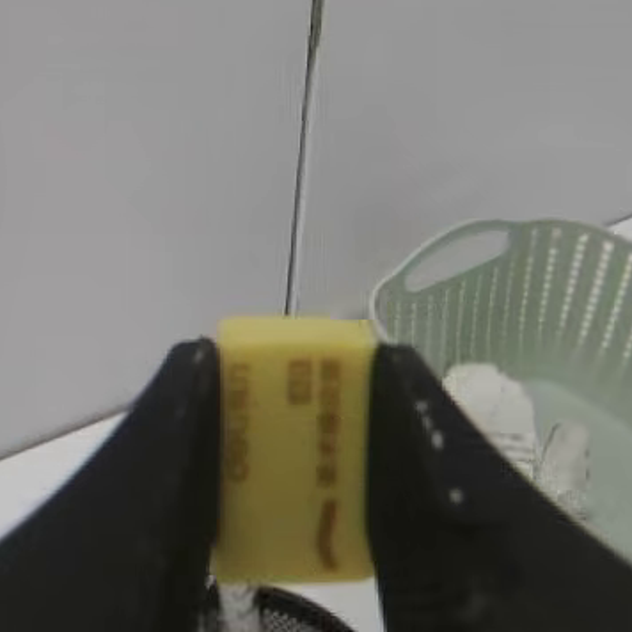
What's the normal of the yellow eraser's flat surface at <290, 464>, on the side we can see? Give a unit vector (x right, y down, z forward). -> x=0.08, y=0.30, z=-0.95
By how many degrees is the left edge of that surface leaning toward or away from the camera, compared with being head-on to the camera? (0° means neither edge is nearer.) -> Toward by 3 degrees
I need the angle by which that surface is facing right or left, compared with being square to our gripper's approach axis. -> Right by 2 degrees
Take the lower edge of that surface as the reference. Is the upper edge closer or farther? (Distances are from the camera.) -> Closer
